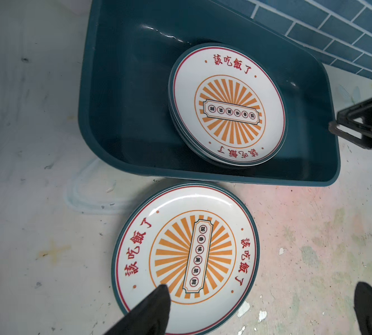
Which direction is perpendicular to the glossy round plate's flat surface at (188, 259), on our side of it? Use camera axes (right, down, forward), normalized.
[0.15, -0.26, -0.95]
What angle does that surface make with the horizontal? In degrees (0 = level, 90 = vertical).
1 deg
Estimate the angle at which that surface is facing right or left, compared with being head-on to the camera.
10 deg right
